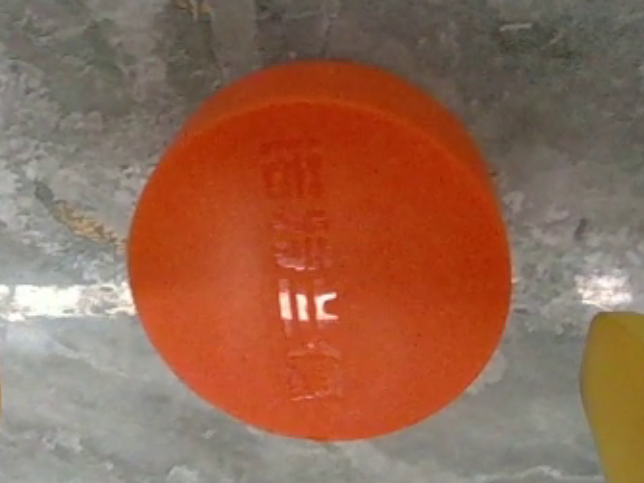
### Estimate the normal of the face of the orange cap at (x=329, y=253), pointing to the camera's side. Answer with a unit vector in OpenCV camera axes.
[-0.08, 0.45, -0.89]

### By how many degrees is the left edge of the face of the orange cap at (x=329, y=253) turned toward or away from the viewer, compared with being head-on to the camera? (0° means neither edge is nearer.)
away from the viewer by 4 deg

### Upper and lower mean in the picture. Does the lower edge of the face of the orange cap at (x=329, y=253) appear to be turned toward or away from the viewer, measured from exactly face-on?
away from the viewer

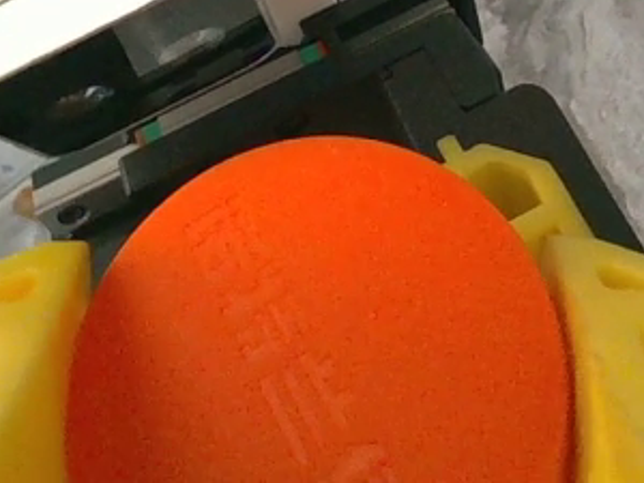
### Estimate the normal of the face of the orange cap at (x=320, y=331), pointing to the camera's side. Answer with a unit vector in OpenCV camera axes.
[-0.12, -0.29, -0.95]

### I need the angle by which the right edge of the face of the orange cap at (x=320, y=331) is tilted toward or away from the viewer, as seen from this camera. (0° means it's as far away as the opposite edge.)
toward the viewer by 7 deg

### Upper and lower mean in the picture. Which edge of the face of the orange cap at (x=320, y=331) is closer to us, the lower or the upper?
the lower edge

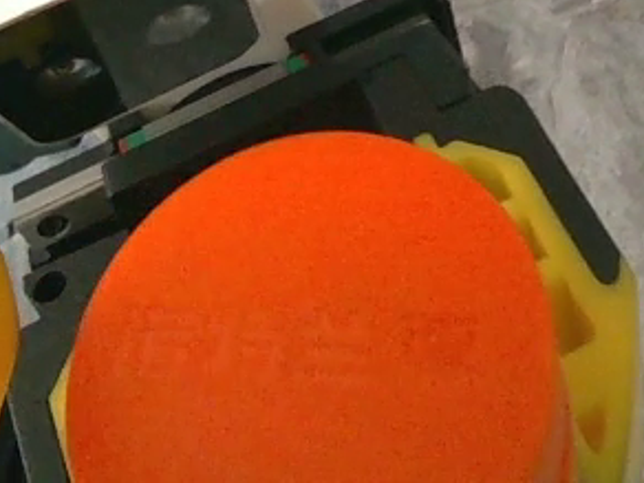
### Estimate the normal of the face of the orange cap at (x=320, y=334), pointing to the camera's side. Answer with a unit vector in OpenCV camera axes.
[-0.13, -0.47, -0.87]

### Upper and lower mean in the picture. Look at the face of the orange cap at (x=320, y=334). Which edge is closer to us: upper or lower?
the lower edge

